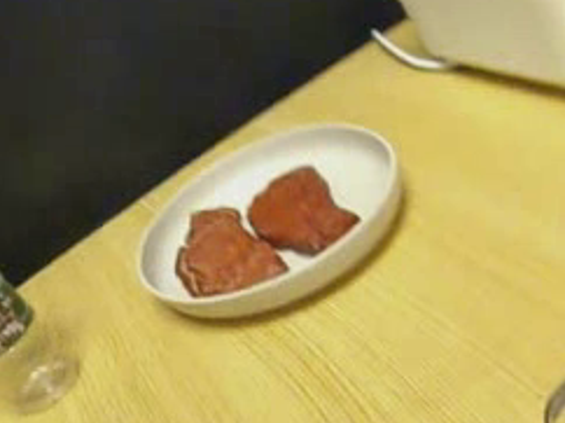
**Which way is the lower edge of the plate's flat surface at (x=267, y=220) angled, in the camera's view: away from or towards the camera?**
Towards.

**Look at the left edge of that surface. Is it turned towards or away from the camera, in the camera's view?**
Away.

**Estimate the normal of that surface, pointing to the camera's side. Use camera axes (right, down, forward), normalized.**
(-0.45, -0.74, -0.49)

